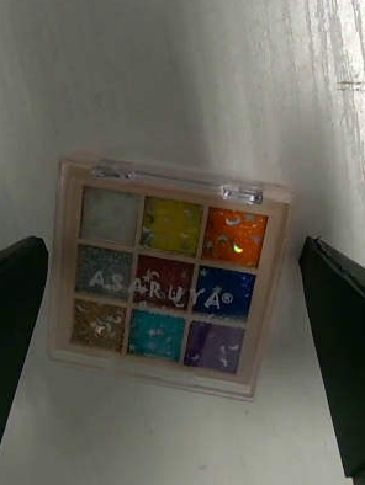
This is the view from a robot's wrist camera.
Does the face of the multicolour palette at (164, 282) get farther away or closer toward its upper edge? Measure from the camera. Closer
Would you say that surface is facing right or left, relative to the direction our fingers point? Left
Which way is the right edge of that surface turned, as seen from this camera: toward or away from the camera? Toward the camera
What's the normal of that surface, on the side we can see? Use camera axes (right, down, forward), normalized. (-0.14, 0.36, -0.92)
